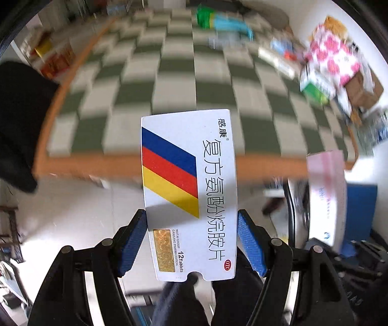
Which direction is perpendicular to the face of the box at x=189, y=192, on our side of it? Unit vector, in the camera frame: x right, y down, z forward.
(-0.06, -0.08, -1.00)

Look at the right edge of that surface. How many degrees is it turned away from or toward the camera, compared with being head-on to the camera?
Toward by 5 degrees

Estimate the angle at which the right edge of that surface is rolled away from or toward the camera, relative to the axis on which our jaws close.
Toward by 6 degrees

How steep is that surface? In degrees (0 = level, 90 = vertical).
13 degrees

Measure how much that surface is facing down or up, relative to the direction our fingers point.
Up by 17 degrees

